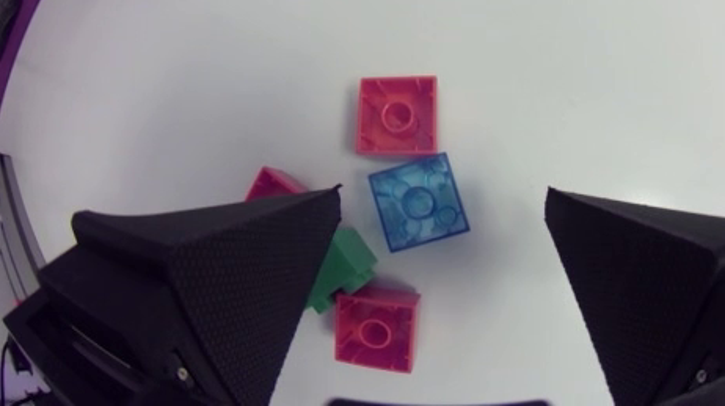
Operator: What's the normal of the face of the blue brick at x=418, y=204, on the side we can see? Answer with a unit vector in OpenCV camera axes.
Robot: [-0.30, 0.00, -0.95]
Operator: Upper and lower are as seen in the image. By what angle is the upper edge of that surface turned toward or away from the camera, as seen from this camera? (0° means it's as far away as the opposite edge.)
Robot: 0 degrees.
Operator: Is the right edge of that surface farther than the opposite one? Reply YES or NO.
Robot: NO
